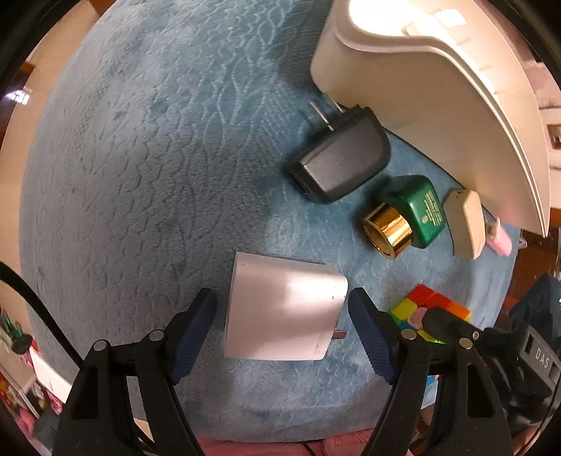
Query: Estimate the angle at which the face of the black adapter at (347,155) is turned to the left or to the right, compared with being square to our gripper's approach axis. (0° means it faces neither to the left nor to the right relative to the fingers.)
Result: 9° to the right.
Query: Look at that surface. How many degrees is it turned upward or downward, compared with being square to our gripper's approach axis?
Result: 3° upward.
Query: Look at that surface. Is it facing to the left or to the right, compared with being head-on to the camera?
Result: To the right.
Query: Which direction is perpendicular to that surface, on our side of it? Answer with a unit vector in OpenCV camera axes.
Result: [0.17, 0.18, -0.97]
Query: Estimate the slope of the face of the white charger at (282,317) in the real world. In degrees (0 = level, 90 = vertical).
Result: 0°.
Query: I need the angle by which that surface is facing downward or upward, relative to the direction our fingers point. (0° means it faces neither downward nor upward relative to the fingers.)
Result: 7° upward.
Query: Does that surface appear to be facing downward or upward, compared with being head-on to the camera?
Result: Downward.
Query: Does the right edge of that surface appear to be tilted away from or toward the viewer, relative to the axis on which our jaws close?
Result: Away from the viewer.
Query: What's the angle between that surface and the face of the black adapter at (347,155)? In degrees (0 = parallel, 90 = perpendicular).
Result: 4°.
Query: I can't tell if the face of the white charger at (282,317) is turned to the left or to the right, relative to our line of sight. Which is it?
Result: To the right.
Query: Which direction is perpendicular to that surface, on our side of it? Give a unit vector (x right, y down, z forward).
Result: [0.19, 0.12, -0.98]
